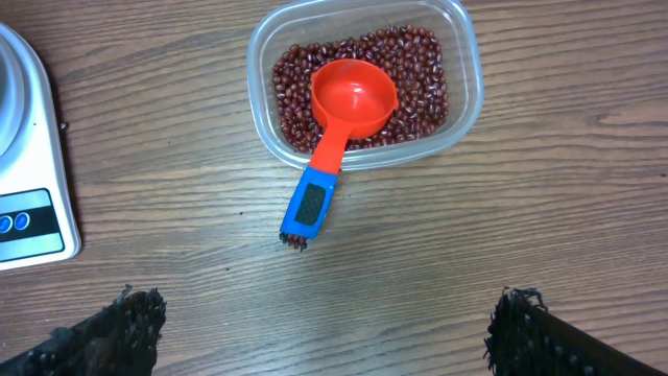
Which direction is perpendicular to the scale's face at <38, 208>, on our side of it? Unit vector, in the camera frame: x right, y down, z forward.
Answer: [0.04, 0.11, -0.99]
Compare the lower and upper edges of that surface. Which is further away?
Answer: Lower
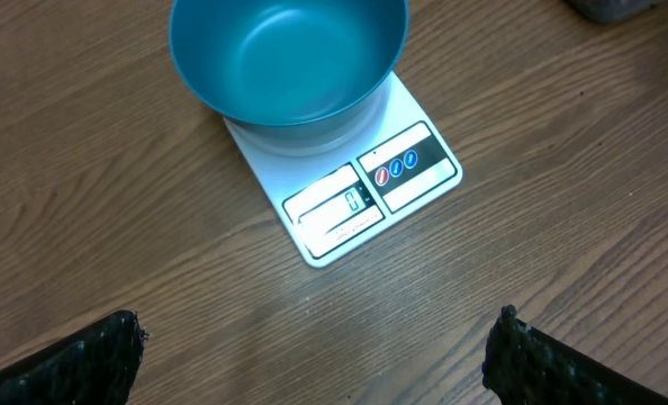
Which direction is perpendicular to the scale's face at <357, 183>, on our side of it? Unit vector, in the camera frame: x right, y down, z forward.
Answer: [0.03, -0.16, -0.99]
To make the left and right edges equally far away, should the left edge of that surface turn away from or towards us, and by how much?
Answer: Turn it away from us by 5°
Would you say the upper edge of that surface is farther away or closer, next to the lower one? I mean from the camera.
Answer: Farther away
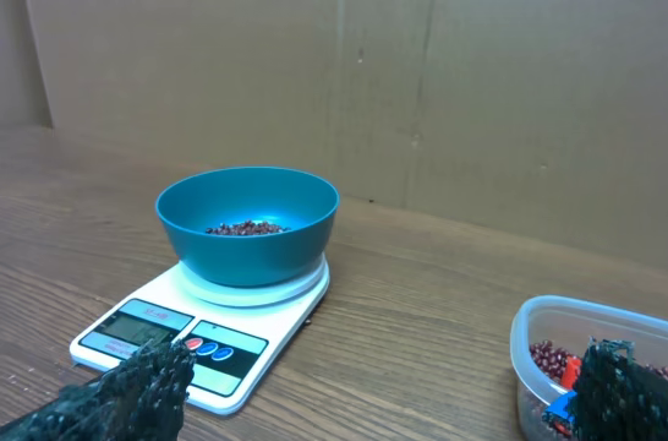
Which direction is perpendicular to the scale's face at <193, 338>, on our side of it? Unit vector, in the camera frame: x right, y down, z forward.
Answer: [-0.01, -0.84, -0.54]
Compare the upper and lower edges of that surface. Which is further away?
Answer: Upper
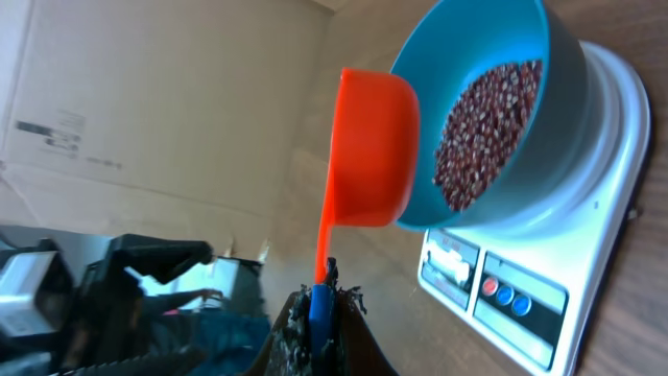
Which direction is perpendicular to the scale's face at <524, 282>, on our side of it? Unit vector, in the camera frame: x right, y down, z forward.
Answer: [-0.92, -0.13, -0.36]
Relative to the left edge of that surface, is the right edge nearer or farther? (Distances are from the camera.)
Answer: Nearer
